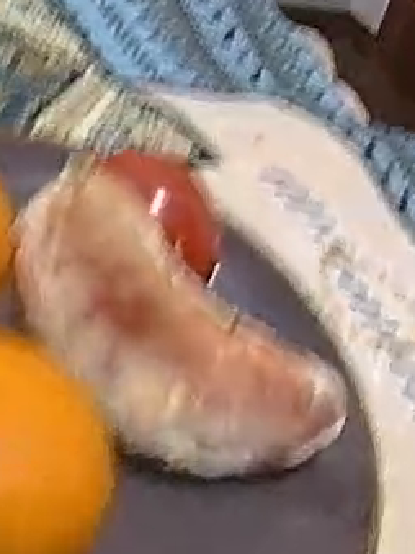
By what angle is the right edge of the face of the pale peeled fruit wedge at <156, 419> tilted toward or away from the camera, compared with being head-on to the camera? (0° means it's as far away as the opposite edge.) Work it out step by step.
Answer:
Normal (right, down, forward): (0.37, 0.07, -0.93)
Result: away by 19 degrees
